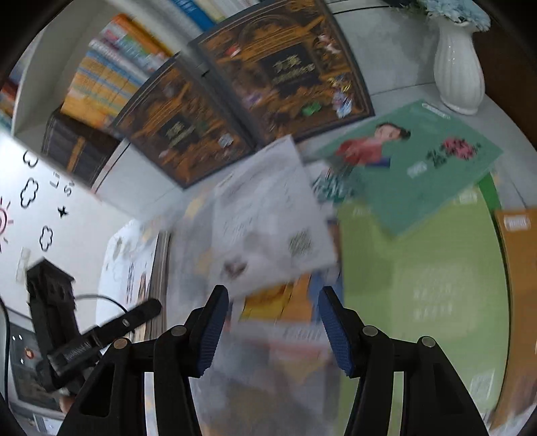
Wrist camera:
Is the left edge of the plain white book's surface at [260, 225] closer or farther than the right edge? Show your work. Normal (right, down, forward): x=-0.60, y=-0.44, z=-0.67
Result: farther
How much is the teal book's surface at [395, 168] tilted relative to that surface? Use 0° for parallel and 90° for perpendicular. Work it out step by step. Normal (right, down, forward): x=-0.47, y=-0.54, z=-0.70
Other normal: x=-0.60, y=-0.44, z=-0.67
Result: 10 degrees
